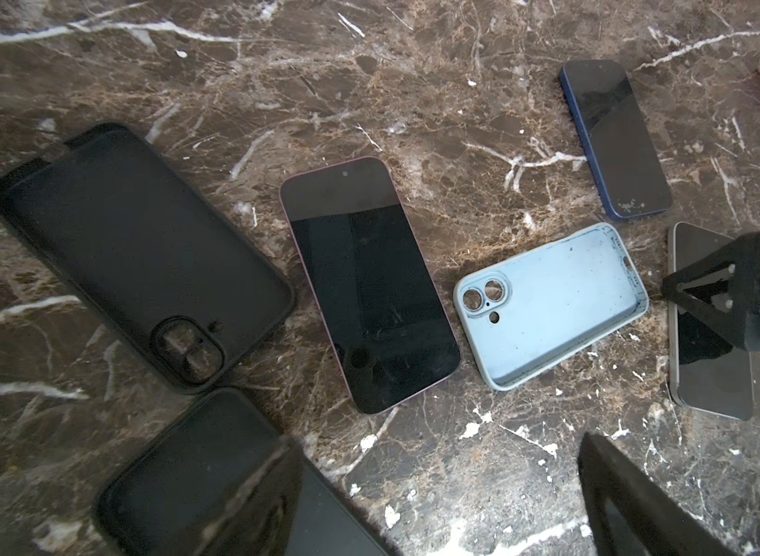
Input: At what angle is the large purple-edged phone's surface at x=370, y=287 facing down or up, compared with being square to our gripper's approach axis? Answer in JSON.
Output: {"direction": "up", "degrees": 40}
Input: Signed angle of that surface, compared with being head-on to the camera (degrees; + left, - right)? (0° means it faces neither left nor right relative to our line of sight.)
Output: -2
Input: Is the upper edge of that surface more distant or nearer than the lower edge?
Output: more distant
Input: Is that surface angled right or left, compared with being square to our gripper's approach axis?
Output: right
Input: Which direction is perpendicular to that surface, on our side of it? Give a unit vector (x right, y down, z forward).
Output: [0.06, -0.22, -0.97]
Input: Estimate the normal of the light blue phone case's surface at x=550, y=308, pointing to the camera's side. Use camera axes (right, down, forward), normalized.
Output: [0.06, -0.25, -0.97]
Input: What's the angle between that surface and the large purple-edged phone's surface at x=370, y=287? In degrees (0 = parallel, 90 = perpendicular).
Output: 1 degree
